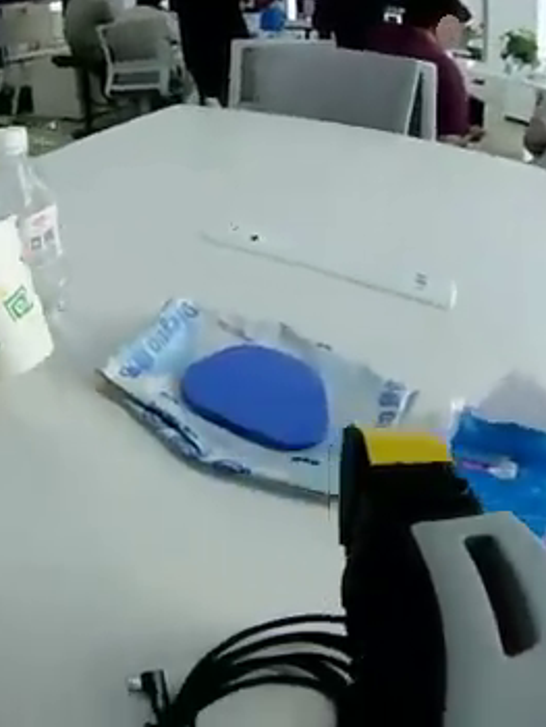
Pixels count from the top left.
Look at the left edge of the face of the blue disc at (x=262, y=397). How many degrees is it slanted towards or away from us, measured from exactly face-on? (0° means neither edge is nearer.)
5° towards us
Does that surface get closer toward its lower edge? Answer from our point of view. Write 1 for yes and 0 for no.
1
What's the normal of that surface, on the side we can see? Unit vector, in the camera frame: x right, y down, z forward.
[0.08, -0.64, -0.76]
